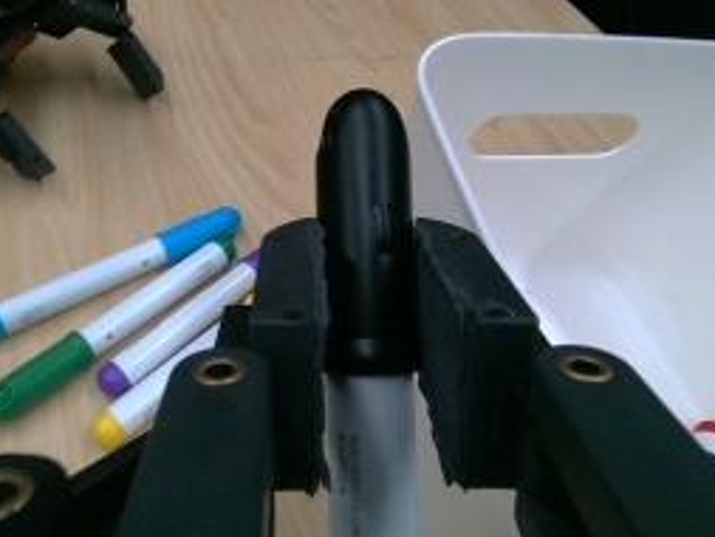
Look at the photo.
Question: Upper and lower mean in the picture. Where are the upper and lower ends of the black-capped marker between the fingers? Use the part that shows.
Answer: (356, 89) and (376, 373)

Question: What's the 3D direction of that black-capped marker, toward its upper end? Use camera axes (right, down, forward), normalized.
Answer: (-0.06, -0.98, 0.21)

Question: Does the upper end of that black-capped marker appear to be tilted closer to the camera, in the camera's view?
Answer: nope

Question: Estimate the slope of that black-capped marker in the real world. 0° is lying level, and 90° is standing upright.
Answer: 24 deg

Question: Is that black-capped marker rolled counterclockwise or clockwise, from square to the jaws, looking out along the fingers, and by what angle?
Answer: 3 deg counterclockwise

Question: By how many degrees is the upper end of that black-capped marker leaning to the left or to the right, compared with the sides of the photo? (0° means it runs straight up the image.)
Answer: 4 deg to the left

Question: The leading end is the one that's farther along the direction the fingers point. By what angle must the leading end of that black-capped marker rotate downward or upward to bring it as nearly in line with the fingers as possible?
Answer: turn it 56 deg downward

